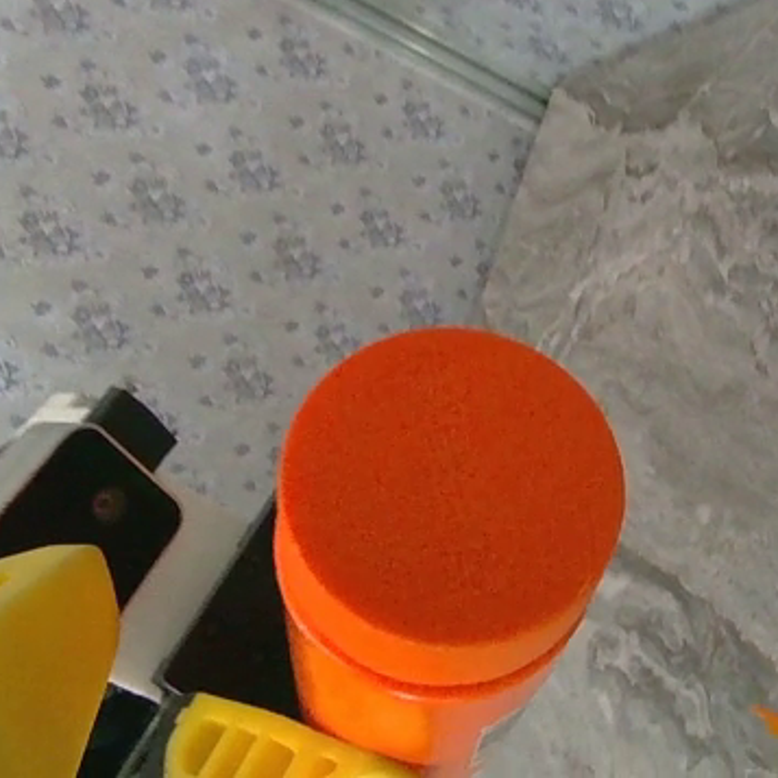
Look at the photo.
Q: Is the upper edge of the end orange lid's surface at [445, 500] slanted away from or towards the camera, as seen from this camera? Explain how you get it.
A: Normal (right, down, forward): [-0.02, -0.40, -0.92]
Result: Away.
